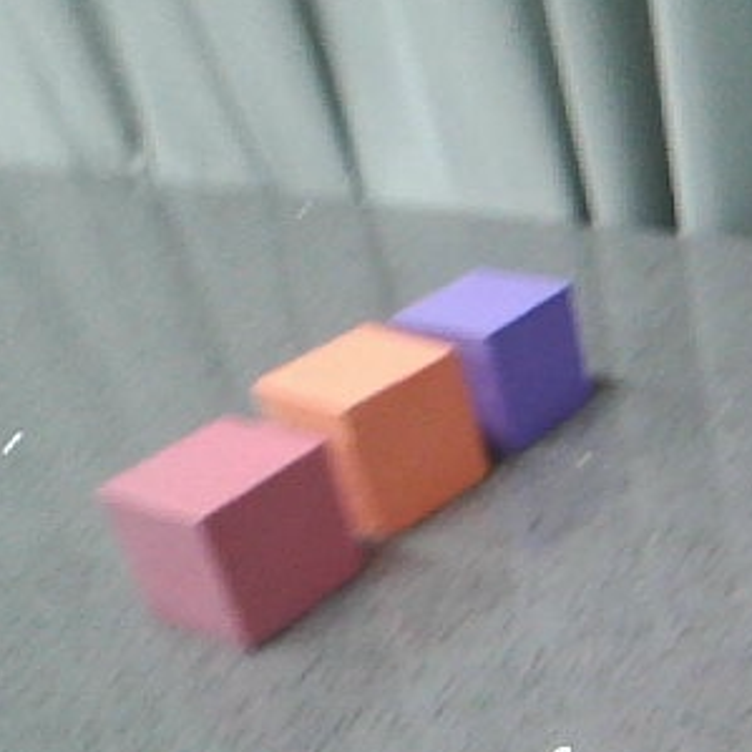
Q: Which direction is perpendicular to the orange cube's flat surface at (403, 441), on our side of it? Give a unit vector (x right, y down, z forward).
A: x=0.60, y=0.17, z=-0.79
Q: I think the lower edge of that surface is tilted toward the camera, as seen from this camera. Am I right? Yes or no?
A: No
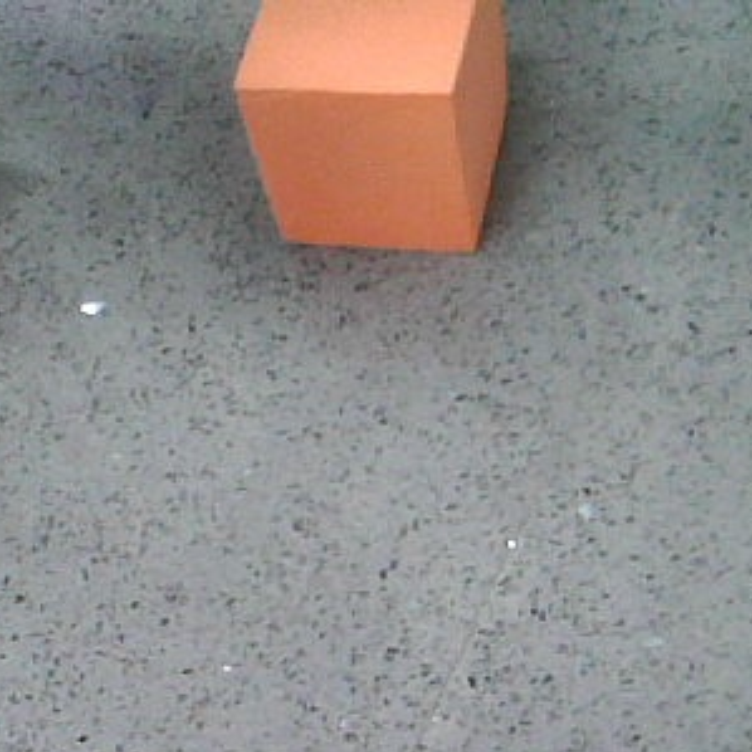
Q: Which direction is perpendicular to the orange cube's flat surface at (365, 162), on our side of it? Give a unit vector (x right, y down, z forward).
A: x=-0.20, y=0.83, z=-0.52
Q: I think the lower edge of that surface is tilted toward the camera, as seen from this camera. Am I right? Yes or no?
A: No
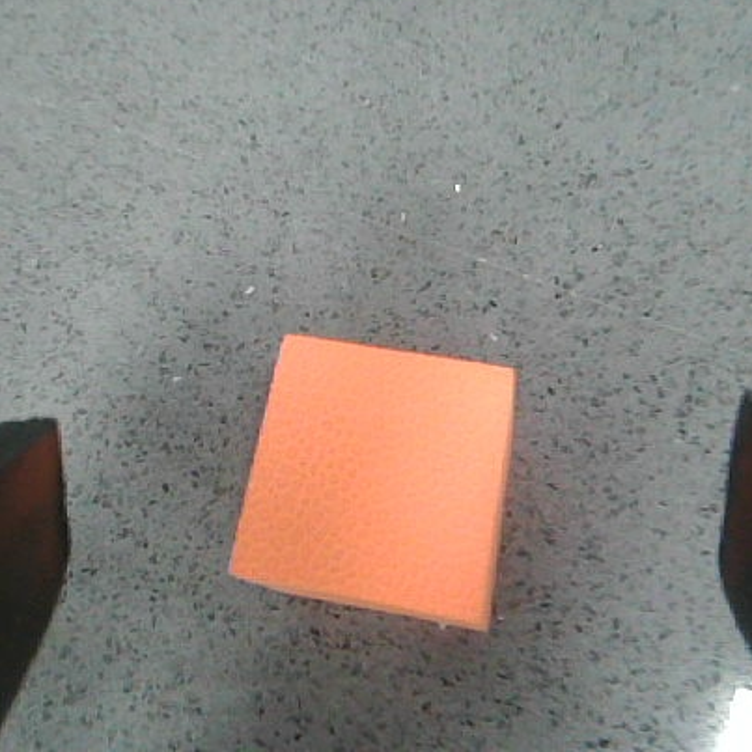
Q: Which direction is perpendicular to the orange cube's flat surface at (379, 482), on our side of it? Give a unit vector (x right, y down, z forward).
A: x=-0.15, y=-0.31, z=-0.94
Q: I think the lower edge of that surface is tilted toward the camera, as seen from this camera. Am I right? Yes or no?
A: Yes
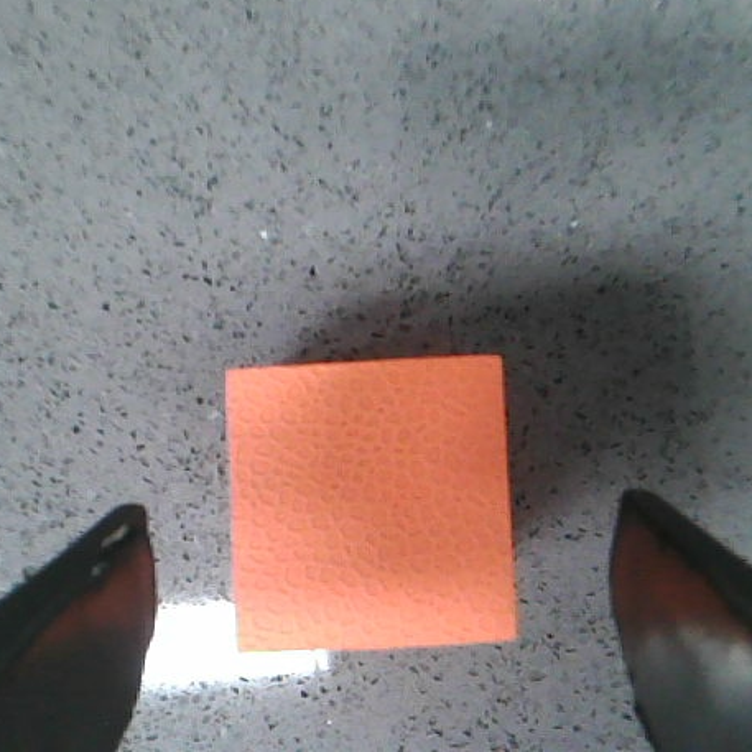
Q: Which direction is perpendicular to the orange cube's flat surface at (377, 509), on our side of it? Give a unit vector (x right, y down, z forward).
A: x=0.03, y=-0.04, z=-1.00
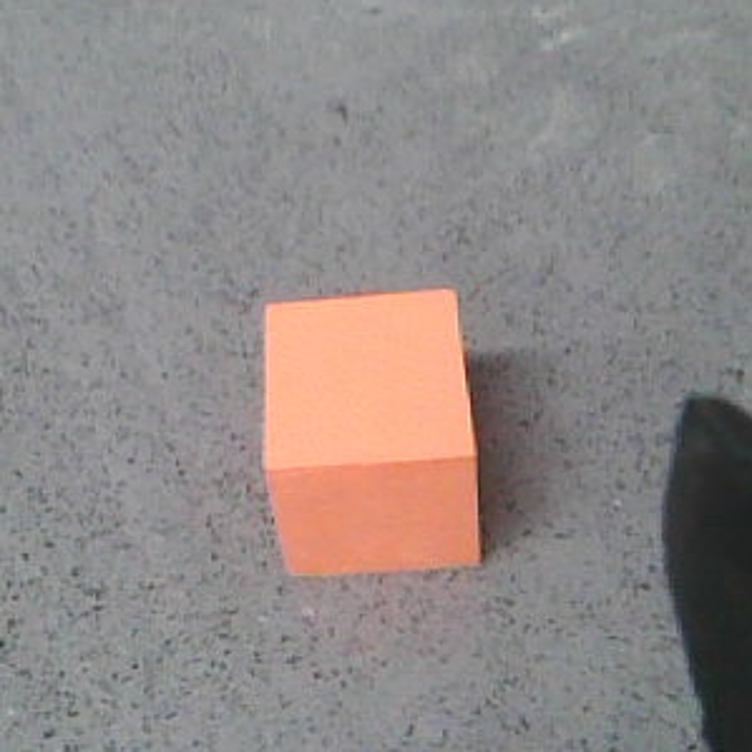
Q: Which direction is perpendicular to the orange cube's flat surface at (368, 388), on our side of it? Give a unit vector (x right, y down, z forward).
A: x=-0.05, y=-0.60, z=-0.80
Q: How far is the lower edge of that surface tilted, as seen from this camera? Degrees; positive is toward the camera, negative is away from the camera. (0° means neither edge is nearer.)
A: 36
